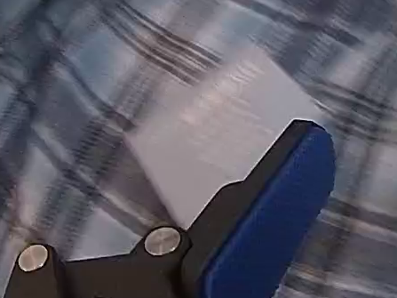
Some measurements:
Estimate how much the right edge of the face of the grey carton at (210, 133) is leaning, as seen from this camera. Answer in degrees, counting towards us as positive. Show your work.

Normal (right, down, forward): x=-0.40, y=-0.42, z=-0.82
Result: 25

